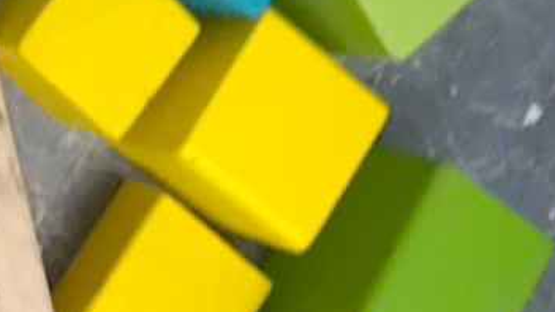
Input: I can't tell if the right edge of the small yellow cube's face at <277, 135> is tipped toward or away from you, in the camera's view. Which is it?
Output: away
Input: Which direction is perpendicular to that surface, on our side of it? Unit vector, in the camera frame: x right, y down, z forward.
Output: x=0.56, y=0.14, z=-0.82
